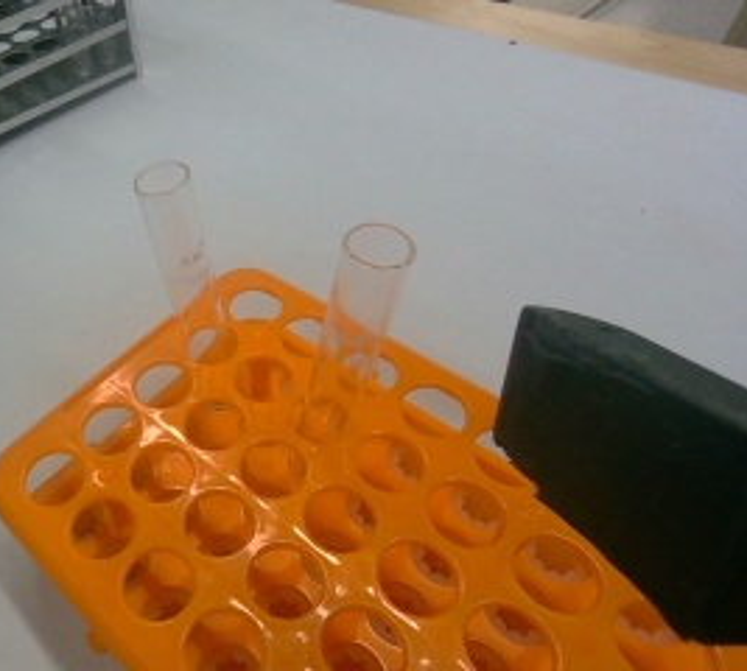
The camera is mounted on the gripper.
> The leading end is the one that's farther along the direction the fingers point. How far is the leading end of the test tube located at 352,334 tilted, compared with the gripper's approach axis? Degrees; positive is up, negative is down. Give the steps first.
Ends: lower 317,441; upper 389,224
Axis, upper to lower (right, down, forward): x=-0.21, y=0.58, z=0.79
Fingers: x=-0.32, y=-0.31, z=0.90
Result: -53
